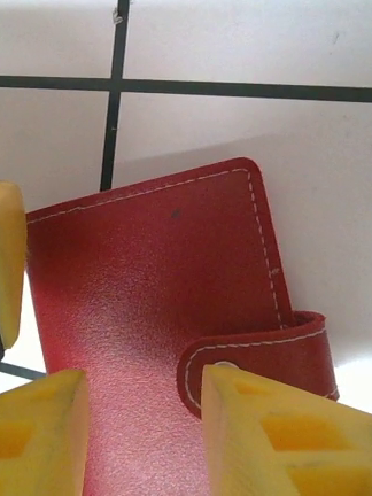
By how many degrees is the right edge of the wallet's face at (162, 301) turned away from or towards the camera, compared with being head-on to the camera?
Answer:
Towards the camera by 12 degrees
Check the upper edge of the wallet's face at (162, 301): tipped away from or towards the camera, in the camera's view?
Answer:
Towards the camera
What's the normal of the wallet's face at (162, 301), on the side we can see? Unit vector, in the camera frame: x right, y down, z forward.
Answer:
(-0.16, 0.11, -0.98)
